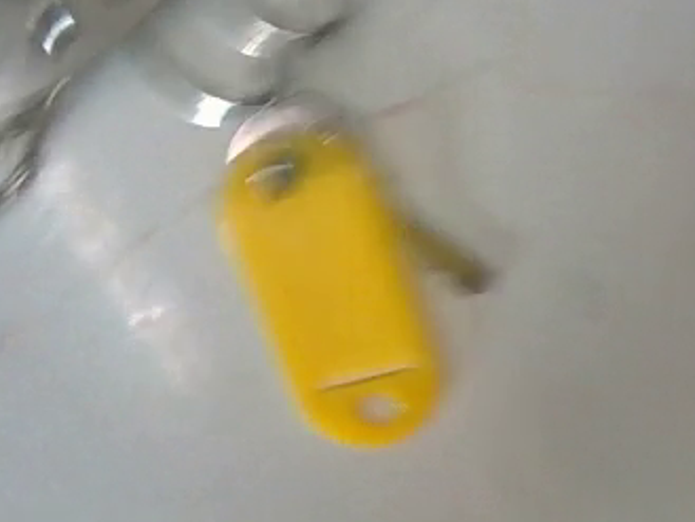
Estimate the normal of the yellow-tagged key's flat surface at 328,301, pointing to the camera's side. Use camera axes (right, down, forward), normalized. [-0.11, 0.34, -0.94]
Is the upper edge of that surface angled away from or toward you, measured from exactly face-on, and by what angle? Toward by 22°.
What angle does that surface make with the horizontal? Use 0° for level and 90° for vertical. 1°.
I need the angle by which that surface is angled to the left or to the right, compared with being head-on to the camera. Left by 8°.
